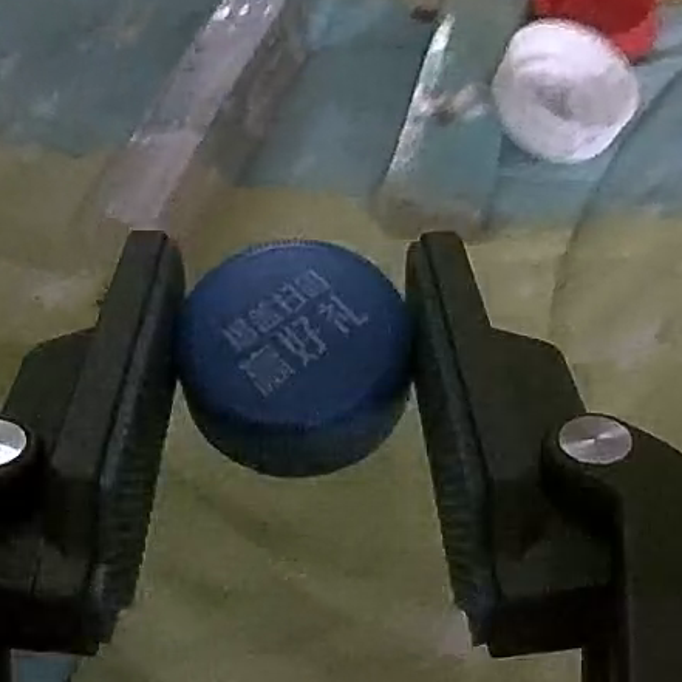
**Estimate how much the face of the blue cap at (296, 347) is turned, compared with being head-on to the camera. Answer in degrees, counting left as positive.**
-2

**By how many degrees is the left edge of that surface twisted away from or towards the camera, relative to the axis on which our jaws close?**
2° towards

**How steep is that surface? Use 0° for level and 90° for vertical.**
11°

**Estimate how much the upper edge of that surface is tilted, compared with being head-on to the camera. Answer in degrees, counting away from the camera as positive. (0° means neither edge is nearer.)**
28

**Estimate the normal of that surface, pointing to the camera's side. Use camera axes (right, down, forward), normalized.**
(0.07, -0.48, -0.88)

